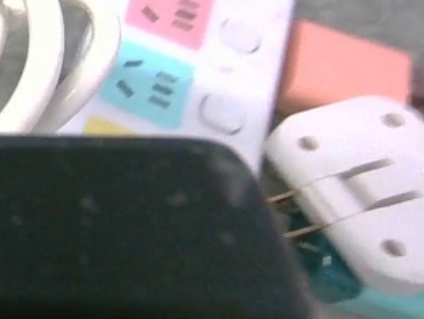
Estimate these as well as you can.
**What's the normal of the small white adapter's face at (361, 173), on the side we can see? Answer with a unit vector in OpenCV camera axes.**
x=0.31, y=-0.43, z=-0.85

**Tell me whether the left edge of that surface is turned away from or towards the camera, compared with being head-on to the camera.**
towards the camera

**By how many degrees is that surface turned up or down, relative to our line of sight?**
up by 29 degrees

